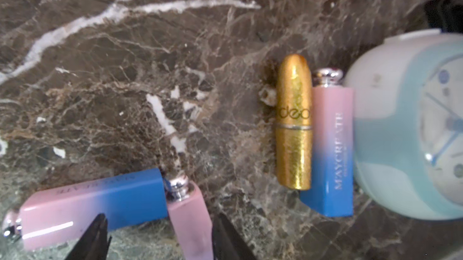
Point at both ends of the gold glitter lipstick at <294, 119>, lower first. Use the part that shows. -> <290, 188> and <298, 54>
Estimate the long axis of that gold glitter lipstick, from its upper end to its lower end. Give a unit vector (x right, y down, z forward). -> (-0.09, 0.99, 0.13)
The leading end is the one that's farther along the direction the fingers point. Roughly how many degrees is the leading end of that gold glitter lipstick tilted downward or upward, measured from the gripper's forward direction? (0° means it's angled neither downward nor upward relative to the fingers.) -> 62 degrees upward
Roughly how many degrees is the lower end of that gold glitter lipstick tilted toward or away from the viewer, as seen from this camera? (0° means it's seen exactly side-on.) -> 4 degrees away from the viewer
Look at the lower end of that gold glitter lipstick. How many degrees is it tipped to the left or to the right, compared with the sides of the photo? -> 3 degrees to the left
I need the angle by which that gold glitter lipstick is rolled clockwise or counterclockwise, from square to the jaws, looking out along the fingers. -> 4 degrees clockwise
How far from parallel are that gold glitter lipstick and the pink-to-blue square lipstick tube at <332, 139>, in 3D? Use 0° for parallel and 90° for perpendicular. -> 4 degrees
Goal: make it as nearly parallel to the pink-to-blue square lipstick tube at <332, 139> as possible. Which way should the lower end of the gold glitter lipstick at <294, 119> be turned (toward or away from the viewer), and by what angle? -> turn it 3 degrees away from the viewer
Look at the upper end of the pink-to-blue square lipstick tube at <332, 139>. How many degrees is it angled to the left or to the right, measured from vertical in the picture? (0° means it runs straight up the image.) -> 1 degree to the left
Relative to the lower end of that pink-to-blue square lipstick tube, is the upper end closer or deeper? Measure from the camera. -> closer
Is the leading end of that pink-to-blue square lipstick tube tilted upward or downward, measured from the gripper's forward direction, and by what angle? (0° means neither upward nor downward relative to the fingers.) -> 63 degrees upward
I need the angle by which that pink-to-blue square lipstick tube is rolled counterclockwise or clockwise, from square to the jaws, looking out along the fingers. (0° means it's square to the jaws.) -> 1 degree counterclockwise
